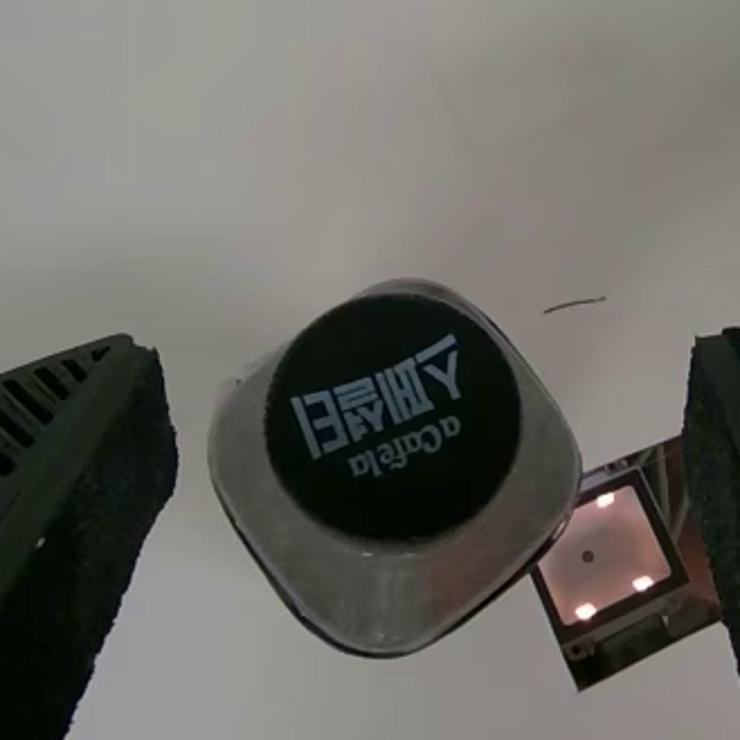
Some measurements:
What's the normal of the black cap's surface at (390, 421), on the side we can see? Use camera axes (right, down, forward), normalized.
[-0.03, -0.21, -0.98]
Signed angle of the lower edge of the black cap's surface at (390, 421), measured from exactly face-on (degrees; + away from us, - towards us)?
-9
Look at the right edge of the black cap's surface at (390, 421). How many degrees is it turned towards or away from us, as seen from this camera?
Towards us by 1°.
